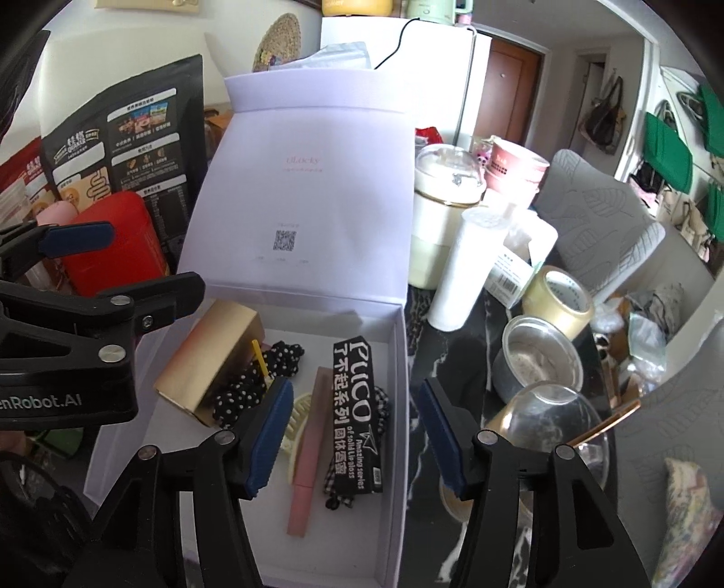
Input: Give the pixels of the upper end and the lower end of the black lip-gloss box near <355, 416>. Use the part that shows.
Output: <352, 336> and <359, 495>
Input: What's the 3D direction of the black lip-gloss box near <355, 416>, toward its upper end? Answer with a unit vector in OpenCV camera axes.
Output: (-0.05, -0.73, 0.68)
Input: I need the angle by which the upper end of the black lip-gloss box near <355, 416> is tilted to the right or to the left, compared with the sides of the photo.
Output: To the left by 2 degrees
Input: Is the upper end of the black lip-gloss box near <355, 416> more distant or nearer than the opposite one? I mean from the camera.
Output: More distant
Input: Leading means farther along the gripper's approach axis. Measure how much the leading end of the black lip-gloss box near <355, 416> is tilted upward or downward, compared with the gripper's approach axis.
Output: Upward by 35 degrees
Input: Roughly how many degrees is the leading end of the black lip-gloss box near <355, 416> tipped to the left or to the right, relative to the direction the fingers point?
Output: To the left by 3 degrees
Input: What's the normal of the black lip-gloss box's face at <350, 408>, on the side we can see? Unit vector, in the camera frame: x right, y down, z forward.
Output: (-0.37, -0.63, -0.68)
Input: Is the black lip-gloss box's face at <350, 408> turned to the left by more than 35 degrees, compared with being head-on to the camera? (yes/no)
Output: No
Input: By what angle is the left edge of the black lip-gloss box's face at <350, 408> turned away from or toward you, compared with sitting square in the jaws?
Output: Away from me by 23 degrees
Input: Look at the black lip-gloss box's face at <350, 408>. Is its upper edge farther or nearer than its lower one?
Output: Farther
